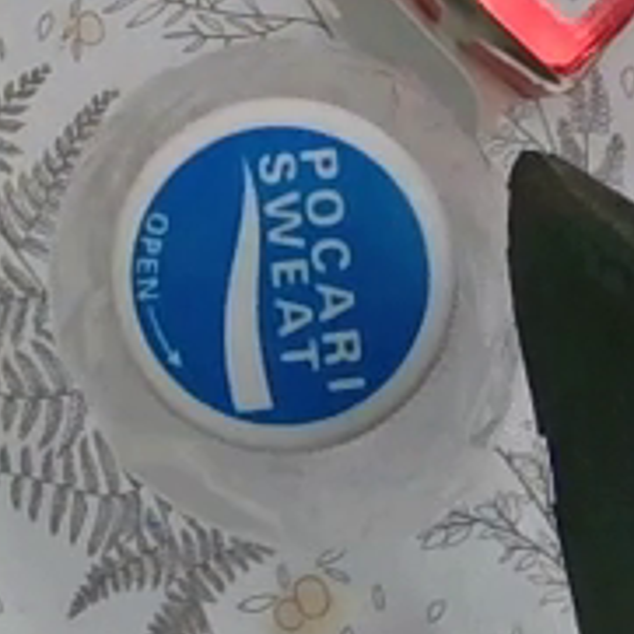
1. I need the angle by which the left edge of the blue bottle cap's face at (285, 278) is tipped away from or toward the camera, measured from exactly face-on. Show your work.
Normal (right, down, forward): (0.00, 0.04, -1.00)
Result: 1° away from the camera.
